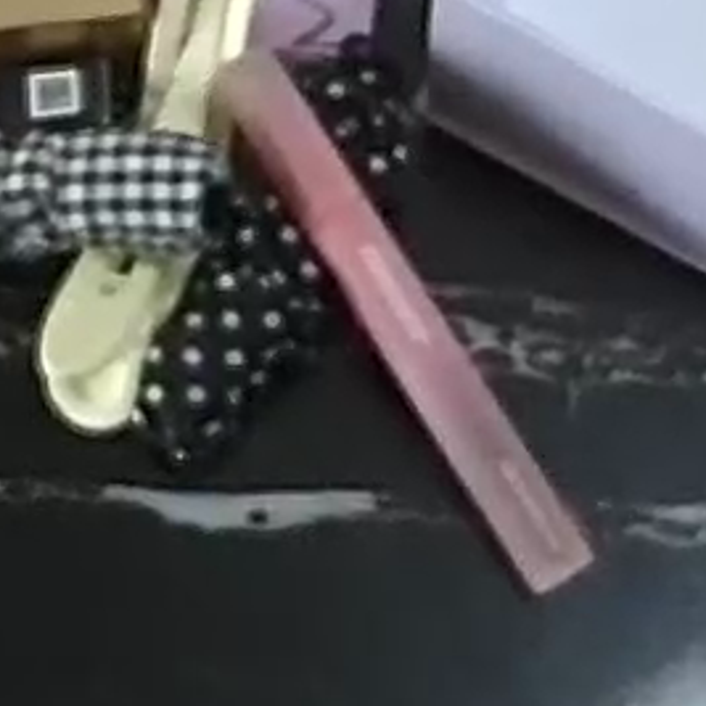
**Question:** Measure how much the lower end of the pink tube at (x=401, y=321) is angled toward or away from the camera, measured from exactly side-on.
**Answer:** Toward by 4°

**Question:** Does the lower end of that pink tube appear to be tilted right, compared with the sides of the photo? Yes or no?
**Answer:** Yes

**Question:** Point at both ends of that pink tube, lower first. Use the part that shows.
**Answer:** (x=563, y=583) and (x=238, y=58)

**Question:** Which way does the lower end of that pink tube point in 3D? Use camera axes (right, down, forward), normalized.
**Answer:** x=0.52, y=0.85, z=-0.07

